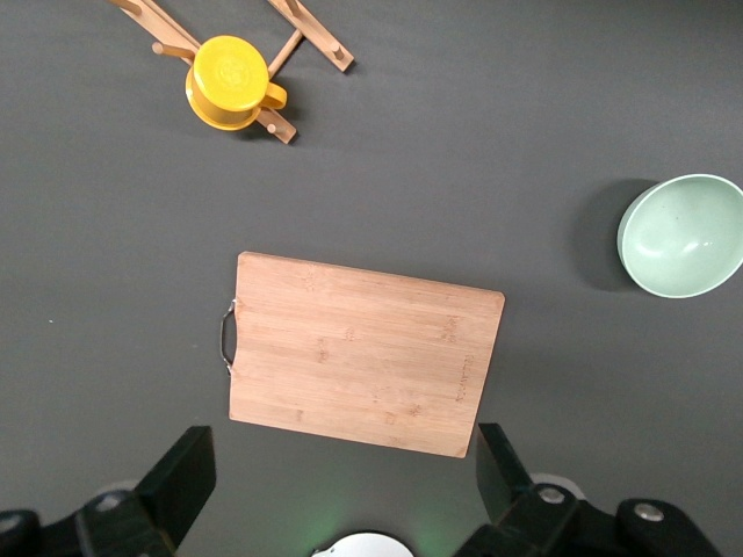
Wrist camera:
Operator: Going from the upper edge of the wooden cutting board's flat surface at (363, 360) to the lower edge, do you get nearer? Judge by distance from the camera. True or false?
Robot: false
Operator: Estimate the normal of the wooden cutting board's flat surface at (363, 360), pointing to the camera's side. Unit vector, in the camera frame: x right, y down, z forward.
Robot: x=-0.07, y=0.28, z=-0.96
